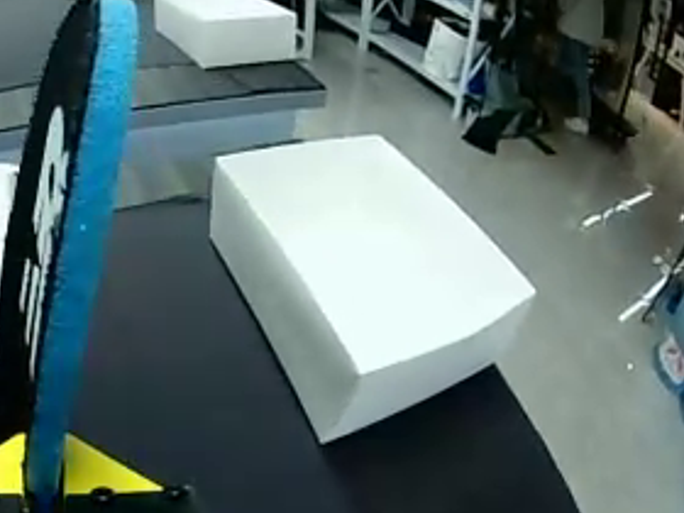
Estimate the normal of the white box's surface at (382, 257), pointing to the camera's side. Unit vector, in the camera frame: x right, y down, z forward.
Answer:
(0.25, -0.74, -0.63)
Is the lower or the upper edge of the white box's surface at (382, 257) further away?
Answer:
Upper
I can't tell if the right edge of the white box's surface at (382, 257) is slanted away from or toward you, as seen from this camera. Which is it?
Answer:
Away
